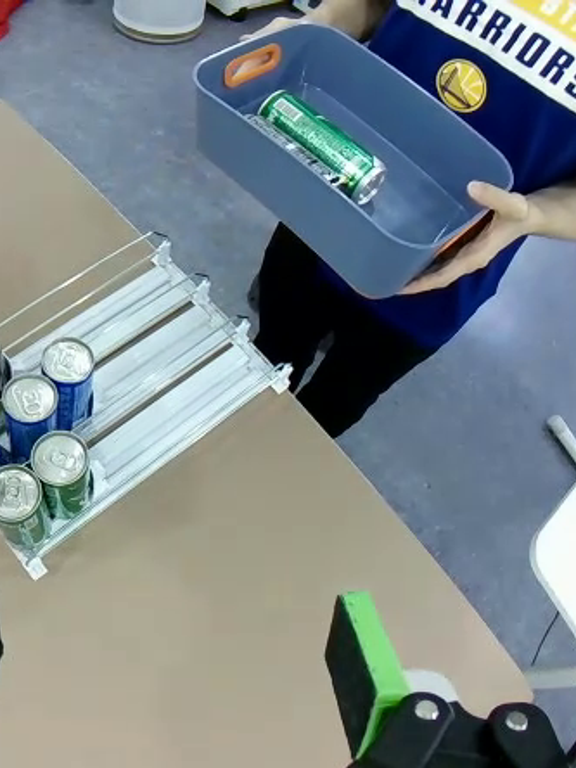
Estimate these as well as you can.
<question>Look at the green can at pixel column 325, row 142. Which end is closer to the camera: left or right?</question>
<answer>The right end.</answer>
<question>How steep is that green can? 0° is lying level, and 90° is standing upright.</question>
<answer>1°.</answer>
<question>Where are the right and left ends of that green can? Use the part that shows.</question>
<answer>column 379, row 190 and column 269, row 96</answer>
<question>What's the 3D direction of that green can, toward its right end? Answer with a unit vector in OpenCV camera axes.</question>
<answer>x=0.66, y=0.74, z=-0.13</answer>
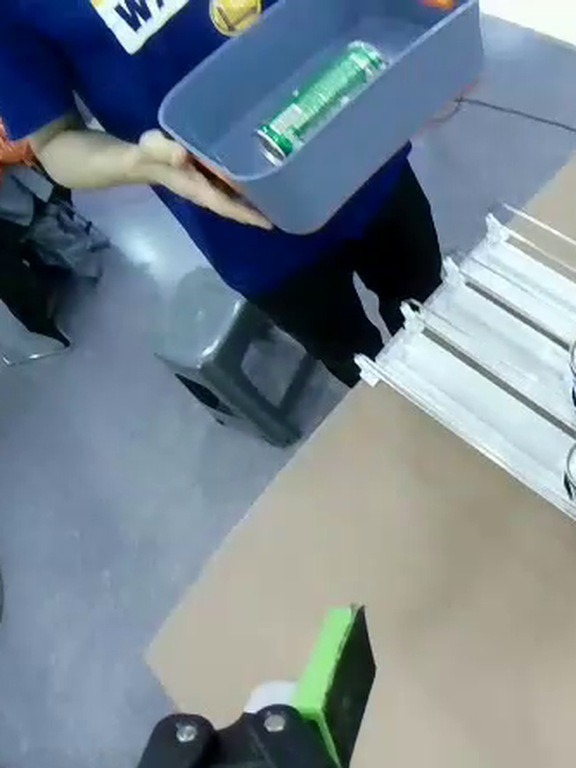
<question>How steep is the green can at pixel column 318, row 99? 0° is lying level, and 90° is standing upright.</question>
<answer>4°.</answer>
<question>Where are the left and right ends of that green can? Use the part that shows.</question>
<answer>column 262, row 152 and column 377, row 50</answer>
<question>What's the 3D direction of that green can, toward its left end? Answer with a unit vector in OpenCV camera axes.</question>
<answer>x=-0.65, y=0.75, z=0.10</answer>
